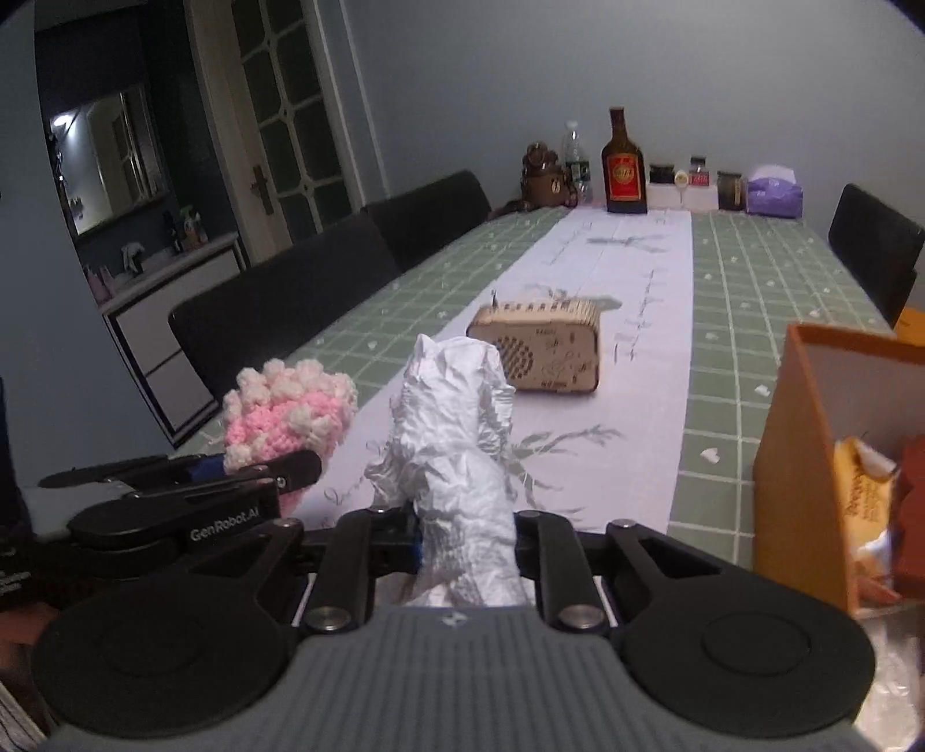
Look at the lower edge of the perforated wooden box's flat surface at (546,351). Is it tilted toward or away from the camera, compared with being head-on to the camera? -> away from the camera
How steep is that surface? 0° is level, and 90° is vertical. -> 88 deg
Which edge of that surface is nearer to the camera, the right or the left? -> the right edge
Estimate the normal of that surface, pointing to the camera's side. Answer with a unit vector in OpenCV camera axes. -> [-0.32, 0.53, -0.79]
